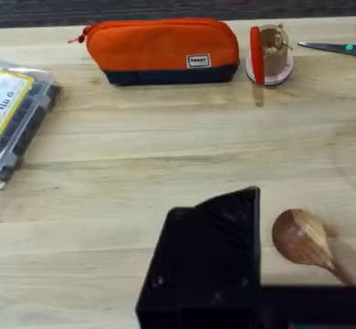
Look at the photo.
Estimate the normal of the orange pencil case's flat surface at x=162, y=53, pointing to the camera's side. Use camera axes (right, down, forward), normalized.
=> x=-0.09, y=0.76, z=-0.64
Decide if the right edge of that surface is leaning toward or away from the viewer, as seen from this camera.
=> toward
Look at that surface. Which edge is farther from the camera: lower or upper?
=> lower
